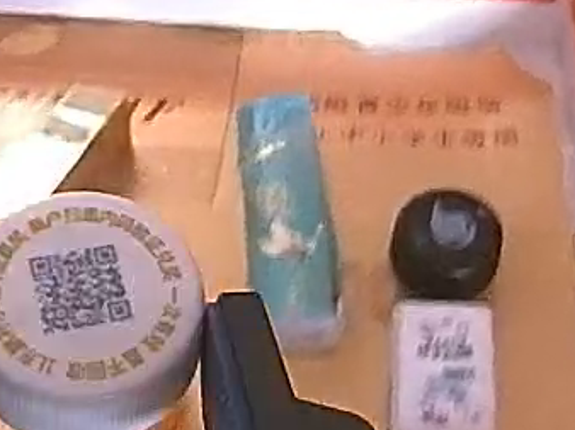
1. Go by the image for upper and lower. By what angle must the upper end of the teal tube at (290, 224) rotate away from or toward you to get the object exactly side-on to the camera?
turn it 41° toward me
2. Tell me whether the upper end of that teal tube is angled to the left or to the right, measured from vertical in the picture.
left
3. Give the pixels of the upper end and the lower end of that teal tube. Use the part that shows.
(267, 95) and (311, 353)
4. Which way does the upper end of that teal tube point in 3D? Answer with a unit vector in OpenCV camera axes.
(-0.13, -0.75, 0.65)
